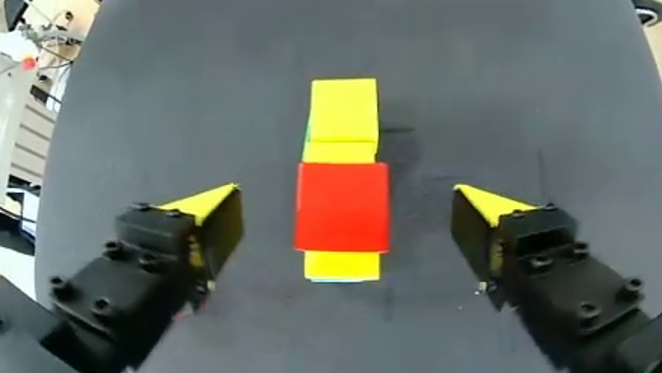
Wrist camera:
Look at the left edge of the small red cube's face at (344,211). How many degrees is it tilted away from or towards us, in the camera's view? Away from us by 4°.
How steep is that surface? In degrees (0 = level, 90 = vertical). 2°.
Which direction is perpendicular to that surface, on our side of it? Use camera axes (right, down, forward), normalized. [-0.12, -0.12, -0.99]
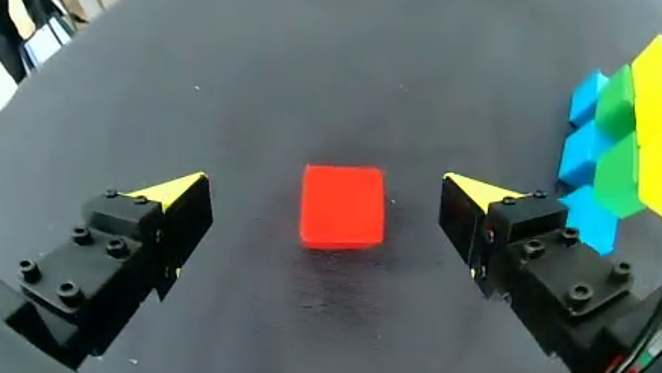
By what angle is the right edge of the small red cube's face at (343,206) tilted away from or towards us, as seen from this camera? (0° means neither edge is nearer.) Away from us by 6°.
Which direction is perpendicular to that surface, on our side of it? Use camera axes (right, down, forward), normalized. [0.06, -0.25, -0.97]
